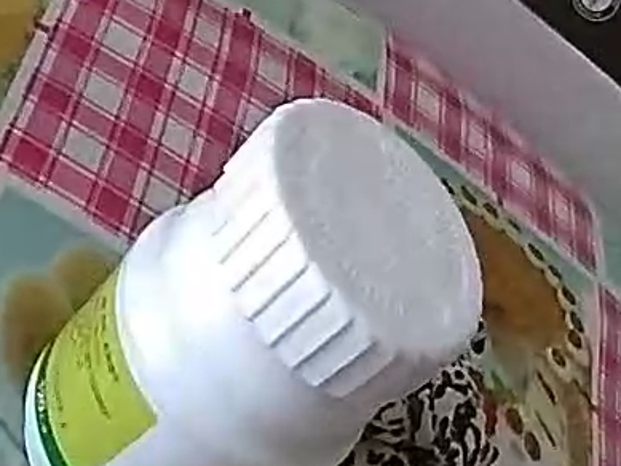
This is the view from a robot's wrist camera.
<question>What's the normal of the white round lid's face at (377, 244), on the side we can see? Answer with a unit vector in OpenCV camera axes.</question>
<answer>[0.58, -0.51, -0.63]</answer>
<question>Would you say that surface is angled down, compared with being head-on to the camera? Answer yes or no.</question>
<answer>no</answer>
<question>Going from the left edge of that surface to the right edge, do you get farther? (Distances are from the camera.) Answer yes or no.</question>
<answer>yes</answer>
